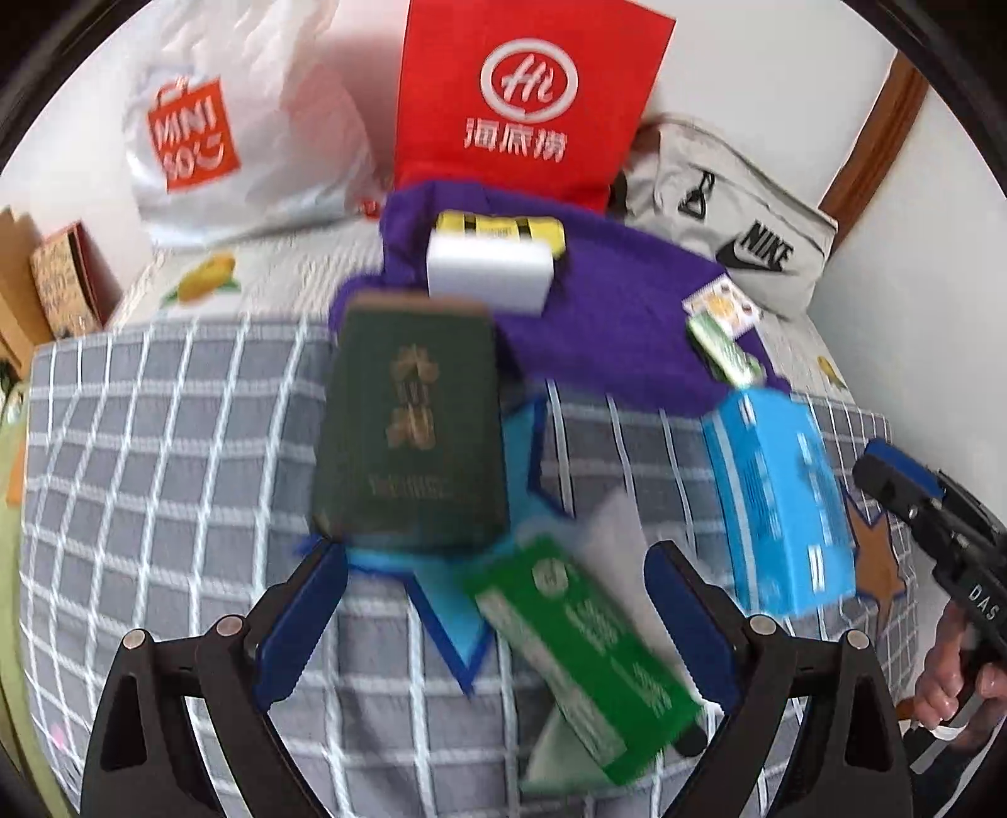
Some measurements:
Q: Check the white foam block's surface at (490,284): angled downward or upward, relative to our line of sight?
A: Downward.
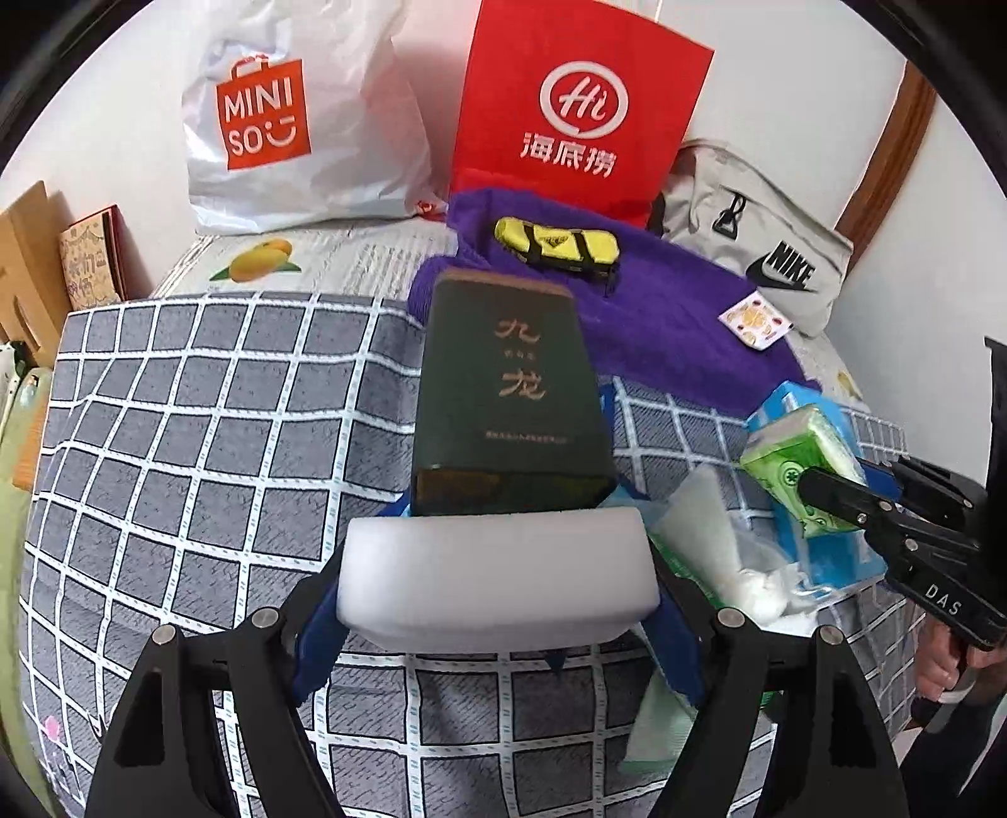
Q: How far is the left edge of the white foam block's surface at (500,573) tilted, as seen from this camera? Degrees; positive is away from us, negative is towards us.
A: -2
